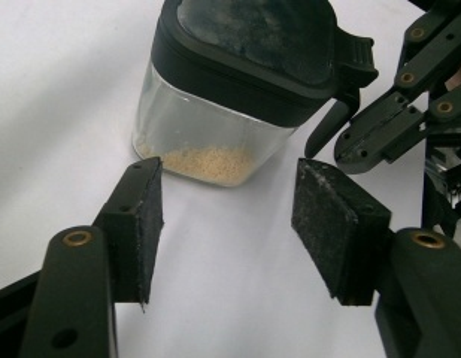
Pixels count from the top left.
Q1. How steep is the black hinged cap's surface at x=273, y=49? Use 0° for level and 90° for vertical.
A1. 3 deg.

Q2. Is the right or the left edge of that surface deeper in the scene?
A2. The right edge.

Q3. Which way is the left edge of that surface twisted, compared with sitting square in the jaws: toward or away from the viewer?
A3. Toward the viewer.

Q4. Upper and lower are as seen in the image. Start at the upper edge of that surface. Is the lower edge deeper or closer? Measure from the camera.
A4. Closer.

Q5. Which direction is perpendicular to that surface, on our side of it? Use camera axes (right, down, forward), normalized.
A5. x=0.35, y=-0.40, z=-0.85

